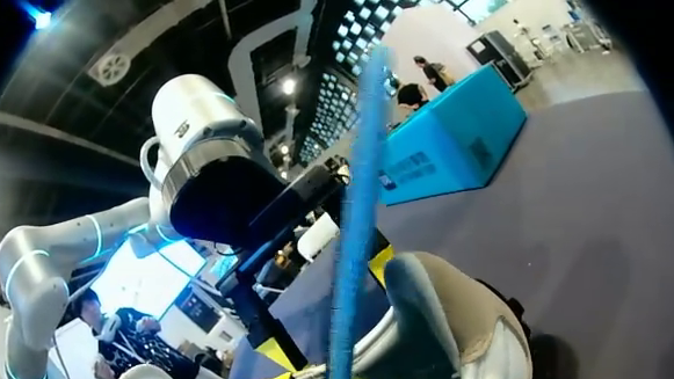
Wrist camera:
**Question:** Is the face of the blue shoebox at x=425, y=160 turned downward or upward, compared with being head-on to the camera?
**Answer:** Down.

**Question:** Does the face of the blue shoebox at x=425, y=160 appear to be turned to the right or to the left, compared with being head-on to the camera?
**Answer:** Left.

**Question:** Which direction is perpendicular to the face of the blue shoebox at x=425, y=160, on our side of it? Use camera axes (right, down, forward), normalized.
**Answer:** x=-0.68, y=0.66, z=-0.32

